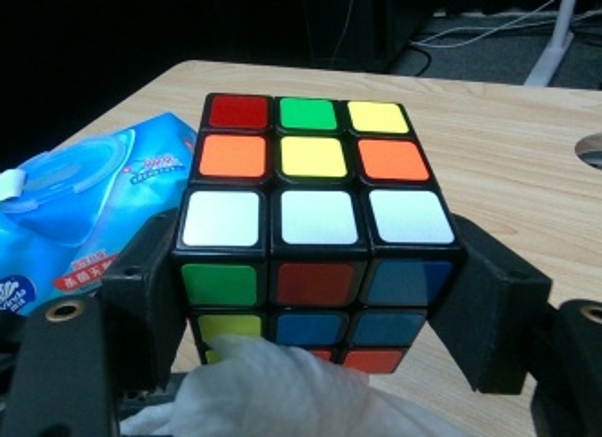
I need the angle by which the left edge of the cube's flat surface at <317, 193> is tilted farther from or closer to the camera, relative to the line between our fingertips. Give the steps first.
Normal (right, down, forward): (0.11, -0.60, -0.79)
Line between the fingertips: (1.00, 0.01, 0.10)
Result: 2 degrees closer
